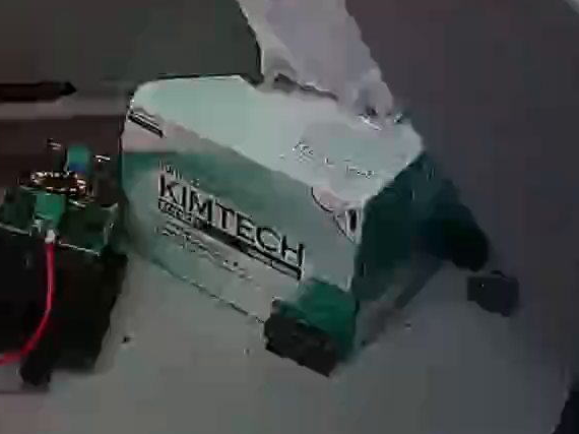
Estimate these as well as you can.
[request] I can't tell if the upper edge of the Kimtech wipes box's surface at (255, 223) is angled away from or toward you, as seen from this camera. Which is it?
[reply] toward
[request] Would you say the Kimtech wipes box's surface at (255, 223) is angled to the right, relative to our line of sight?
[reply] no
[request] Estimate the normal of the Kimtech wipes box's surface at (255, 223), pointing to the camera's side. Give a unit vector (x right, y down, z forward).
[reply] x=-0.52, y=0.43, z=-0.73
